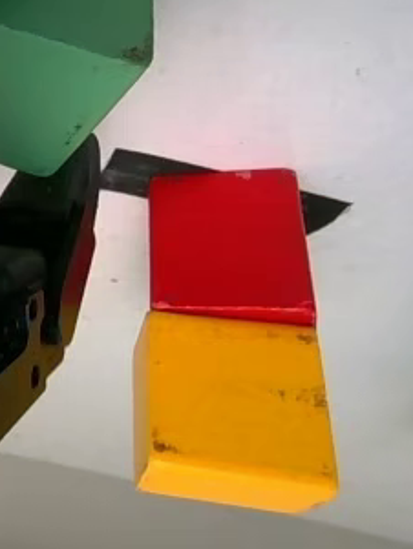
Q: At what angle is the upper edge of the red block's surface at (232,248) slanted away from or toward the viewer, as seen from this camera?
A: Away by 25 degrees.
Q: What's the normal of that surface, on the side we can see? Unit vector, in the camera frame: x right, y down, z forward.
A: (-0.01, -0.39, -0.92)
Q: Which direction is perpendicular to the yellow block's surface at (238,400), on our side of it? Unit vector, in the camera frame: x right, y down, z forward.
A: (0.15, -0.40, -0.91)
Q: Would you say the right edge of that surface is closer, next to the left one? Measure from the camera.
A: No.
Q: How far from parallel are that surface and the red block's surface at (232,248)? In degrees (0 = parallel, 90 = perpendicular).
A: 10 degrees.
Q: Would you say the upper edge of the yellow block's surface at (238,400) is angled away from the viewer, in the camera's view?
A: Yes.
